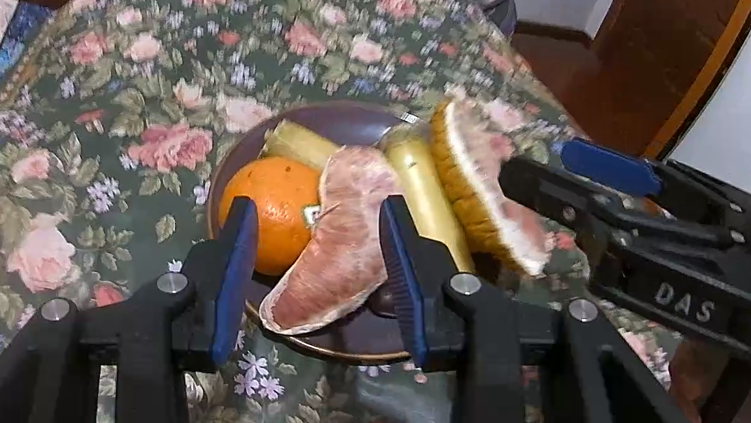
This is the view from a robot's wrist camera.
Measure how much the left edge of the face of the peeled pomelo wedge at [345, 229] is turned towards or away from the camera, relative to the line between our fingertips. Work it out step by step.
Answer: Normal (right, down, forward): [-0.07, -0.15, -0.99]
Line between the fingertips: [0.99, -0.01, 0.15]
Result: away by 12 degrees
